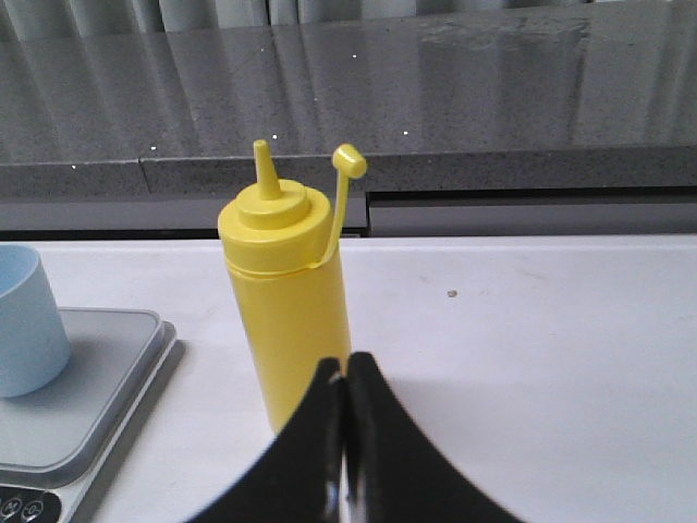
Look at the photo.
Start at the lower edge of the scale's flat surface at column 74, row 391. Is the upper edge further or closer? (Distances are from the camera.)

Further

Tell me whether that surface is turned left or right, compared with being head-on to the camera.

Left

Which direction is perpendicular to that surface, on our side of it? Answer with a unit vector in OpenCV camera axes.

(-0.07, -0.79, -0.61)

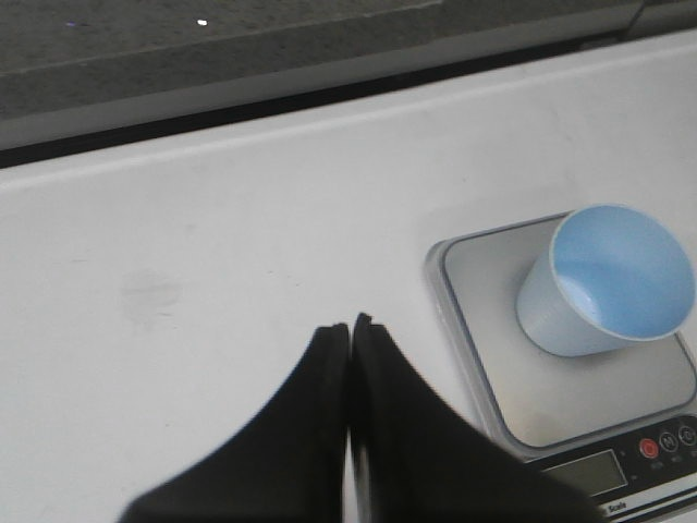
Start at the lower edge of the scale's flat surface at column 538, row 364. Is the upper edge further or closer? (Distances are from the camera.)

Further

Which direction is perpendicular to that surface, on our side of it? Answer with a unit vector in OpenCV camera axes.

(0.05, -0.38, -0.92)

